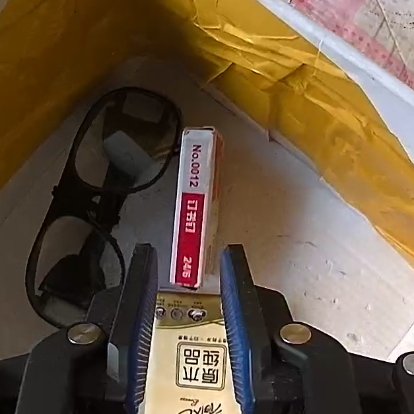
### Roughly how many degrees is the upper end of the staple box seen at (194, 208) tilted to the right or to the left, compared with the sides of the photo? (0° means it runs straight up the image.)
Right by 5°

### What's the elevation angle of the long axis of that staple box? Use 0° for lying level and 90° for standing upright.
10°

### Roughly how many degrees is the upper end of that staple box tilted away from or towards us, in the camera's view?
Towards by 4°

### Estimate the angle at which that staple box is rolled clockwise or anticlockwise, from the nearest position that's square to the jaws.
Clockwise by 6°

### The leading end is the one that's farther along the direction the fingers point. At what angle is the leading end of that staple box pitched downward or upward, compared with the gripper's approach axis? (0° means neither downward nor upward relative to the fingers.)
Up by 71°

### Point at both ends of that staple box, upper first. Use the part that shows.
(201, 126) and (186, 289)

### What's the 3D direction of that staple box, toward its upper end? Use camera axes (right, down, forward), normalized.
x=0.09, y=-0.99, z=-0.05

